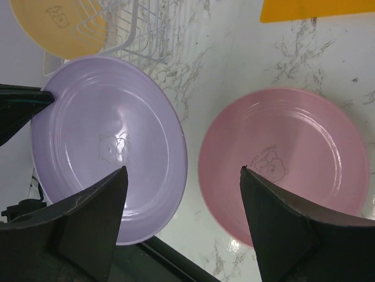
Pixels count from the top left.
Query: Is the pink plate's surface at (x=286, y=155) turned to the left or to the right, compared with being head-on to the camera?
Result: Left.
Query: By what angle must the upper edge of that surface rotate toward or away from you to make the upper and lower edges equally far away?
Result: 0 degrees.
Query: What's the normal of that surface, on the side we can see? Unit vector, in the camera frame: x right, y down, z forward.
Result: (-0.53, -0.05, -0.85)
